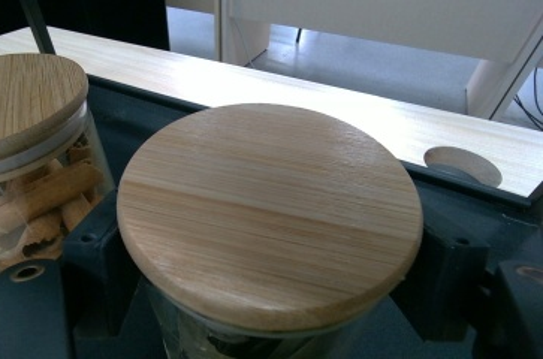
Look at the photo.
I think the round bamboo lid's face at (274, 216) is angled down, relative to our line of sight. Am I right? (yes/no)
No.

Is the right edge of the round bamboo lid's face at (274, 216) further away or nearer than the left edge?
Further away.

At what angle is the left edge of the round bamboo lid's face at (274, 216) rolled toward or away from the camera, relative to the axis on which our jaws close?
0°.

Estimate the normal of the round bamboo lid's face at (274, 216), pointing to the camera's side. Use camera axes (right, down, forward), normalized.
x=0.10, y=-0.72, z=-0.68

